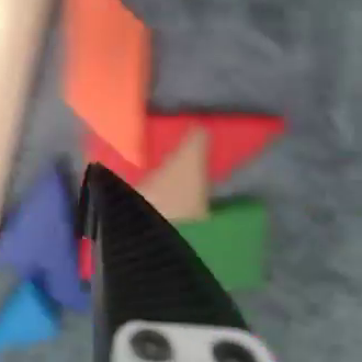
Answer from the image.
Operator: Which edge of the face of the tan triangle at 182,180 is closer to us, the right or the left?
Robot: Left.
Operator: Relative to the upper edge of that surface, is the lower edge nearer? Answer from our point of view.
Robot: No.
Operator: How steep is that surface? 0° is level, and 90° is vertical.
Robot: 3 degrees.
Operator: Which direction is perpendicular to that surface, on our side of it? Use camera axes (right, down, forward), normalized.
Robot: [0.21, 0.44, -0.88]
